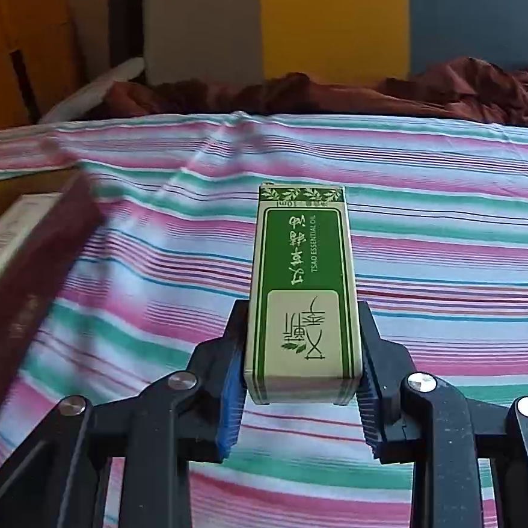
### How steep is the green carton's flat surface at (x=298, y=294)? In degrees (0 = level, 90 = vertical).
11 degrees.

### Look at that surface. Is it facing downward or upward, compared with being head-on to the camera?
Up.

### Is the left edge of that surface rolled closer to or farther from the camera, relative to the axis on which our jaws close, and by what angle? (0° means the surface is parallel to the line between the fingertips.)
Farther by 2 degrees.

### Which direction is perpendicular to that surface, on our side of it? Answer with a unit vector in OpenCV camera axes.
[-0.10, -0.56, -0.82]

